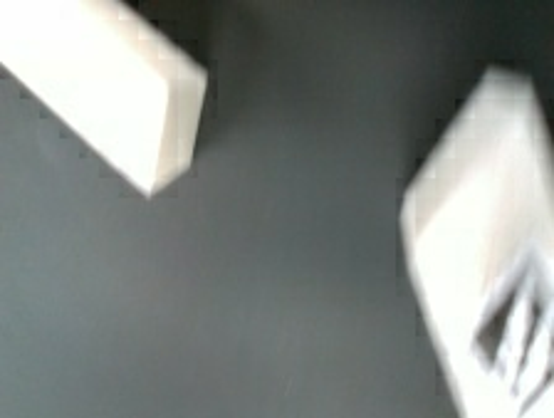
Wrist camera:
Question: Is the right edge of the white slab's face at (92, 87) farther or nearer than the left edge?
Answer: nearer

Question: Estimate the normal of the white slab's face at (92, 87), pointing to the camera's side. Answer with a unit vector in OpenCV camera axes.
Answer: [-0.22, 0.22, -0.95]

